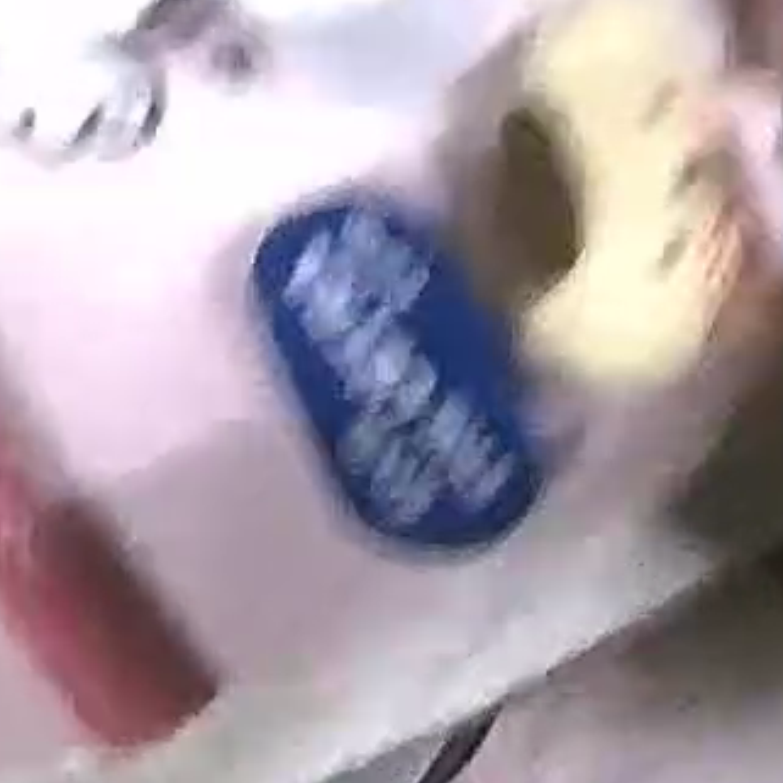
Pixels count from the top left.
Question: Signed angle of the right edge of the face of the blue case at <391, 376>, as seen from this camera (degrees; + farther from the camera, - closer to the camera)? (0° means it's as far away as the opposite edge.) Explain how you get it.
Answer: Normal (right, down, forward): (-0.12, -0.19, -0.97)
Result: -7

